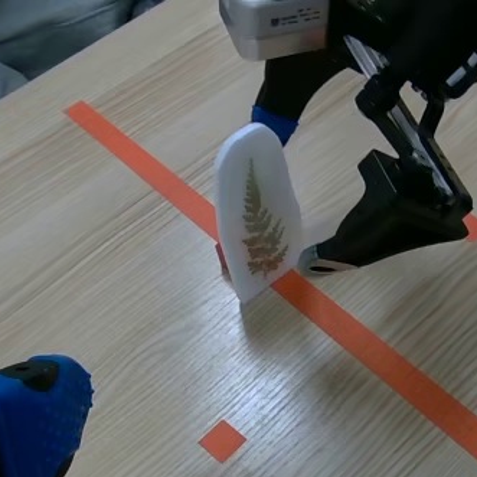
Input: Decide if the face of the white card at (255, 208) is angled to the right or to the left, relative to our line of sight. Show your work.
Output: Normal (right, down, forward): (0.49, 0.51, -0.71)
Result: to the right
